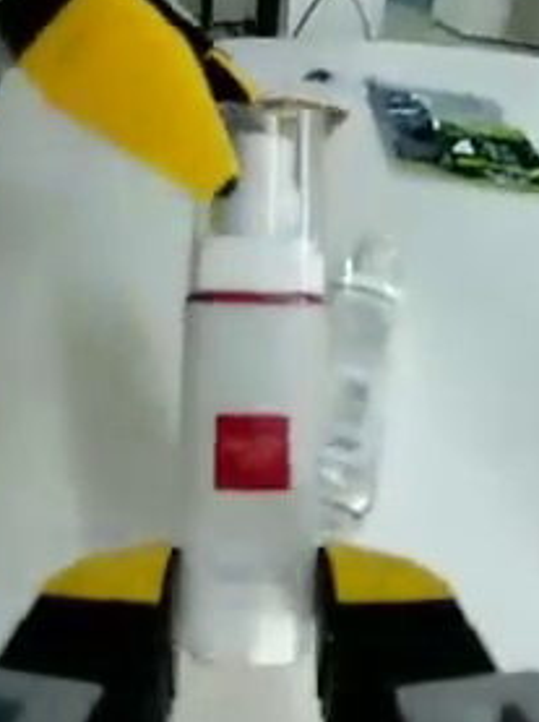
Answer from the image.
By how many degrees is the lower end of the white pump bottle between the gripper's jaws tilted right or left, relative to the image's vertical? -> 3° left
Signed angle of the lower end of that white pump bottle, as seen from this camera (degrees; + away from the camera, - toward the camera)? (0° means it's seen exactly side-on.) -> 4
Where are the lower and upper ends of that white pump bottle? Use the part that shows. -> (x=238, y=662) and (x=272, y=101)
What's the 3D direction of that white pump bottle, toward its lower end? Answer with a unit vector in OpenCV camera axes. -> [-0.06, 1.00, 0.01]
